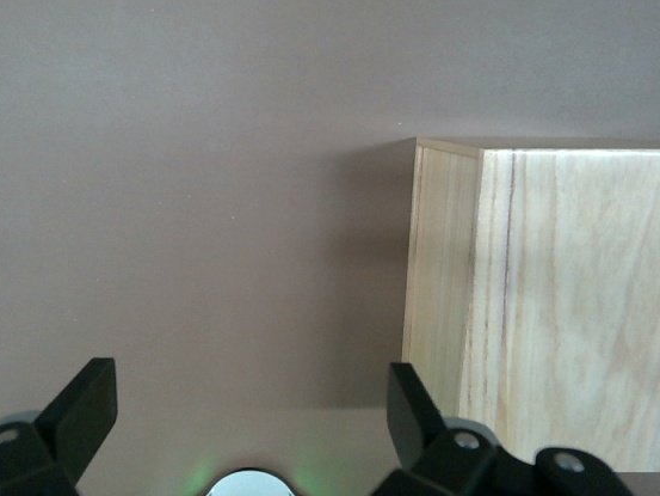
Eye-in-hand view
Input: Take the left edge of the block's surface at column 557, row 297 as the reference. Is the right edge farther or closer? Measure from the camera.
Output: Farther
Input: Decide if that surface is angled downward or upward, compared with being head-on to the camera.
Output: Downward
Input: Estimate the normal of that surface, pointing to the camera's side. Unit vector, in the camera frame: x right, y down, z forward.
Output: [0.12, 0.28, -0.95]
